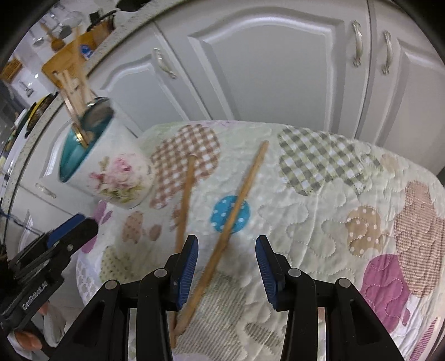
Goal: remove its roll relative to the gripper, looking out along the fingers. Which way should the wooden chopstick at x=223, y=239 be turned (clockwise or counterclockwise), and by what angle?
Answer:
turn it counterclockwise by 28°
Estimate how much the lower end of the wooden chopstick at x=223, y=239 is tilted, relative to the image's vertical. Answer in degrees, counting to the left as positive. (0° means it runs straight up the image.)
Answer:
24
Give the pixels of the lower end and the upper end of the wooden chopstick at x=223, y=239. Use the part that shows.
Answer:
x=177, y=335 and x=266, y=140
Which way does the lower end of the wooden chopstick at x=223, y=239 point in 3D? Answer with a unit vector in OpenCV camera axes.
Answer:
[-0.41, 0.84, -0.34]
